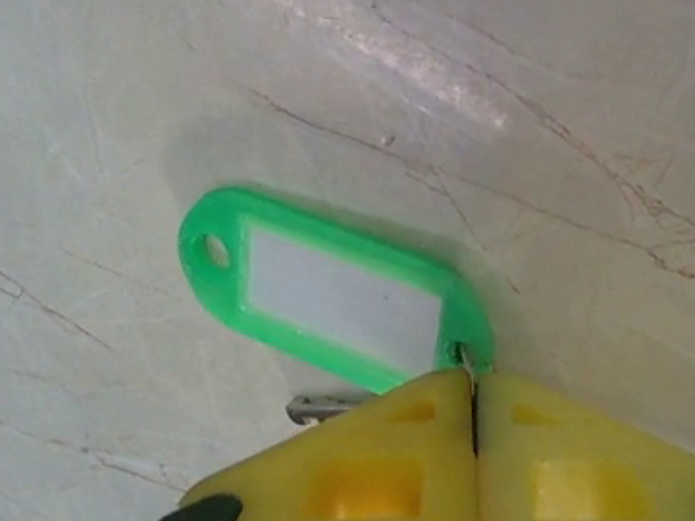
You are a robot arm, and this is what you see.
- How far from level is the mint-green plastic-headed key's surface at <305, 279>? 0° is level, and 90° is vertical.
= 4 degrees.
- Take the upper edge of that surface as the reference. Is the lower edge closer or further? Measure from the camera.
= Further.
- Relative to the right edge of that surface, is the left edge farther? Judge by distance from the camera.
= Yes.
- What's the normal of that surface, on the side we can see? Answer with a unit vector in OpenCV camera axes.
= x=-0.49, y=0.44, z=-0.75
